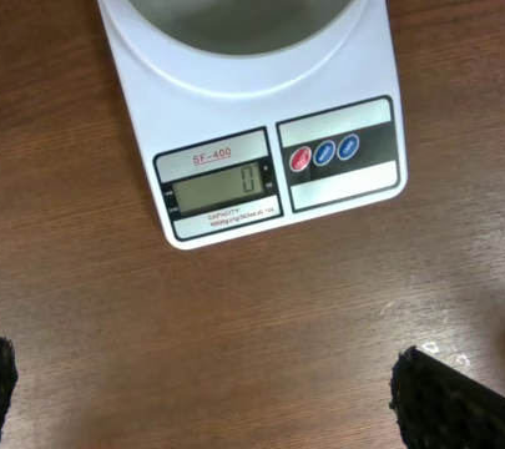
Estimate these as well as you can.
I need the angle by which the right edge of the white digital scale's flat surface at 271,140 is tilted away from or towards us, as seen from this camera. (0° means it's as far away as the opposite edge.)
11° away from us
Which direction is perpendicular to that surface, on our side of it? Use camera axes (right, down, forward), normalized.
[0.14, 0.29, -0.95]
